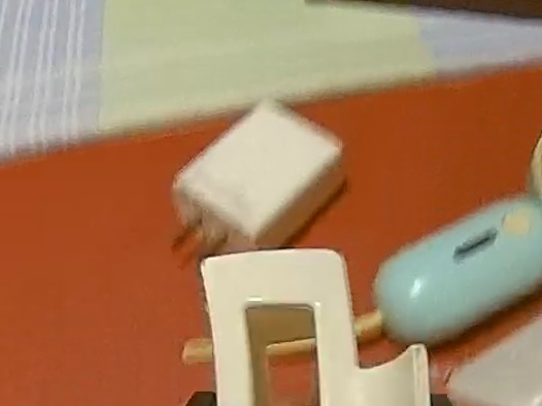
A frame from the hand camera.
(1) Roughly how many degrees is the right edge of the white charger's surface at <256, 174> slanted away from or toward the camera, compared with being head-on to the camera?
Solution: 5 degrees toward.
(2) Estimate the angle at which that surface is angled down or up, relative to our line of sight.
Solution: 38 degrees up.
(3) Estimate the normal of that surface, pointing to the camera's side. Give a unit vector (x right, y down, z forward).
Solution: (-0.05, -0.59, -0.81)
